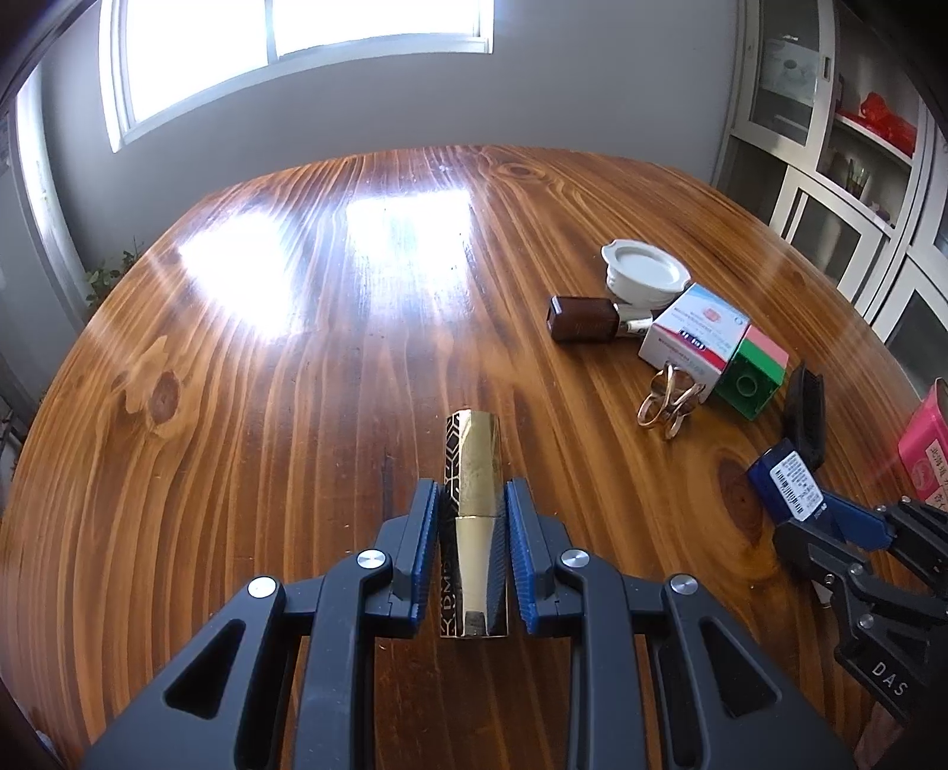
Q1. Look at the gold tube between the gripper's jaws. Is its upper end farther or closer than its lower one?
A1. farther

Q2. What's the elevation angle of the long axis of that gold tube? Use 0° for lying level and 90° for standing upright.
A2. 3 degrees

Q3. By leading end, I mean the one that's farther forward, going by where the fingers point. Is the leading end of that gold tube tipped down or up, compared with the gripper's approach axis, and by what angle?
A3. 38 degrees up

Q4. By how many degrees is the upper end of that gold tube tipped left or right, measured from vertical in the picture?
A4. 1 degree right

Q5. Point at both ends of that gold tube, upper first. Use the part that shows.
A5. x=474, y=409 and x=470, y=638

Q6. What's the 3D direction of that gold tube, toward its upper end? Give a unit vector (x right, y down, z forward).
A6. x=0.01, y=-0.79, z=0.62

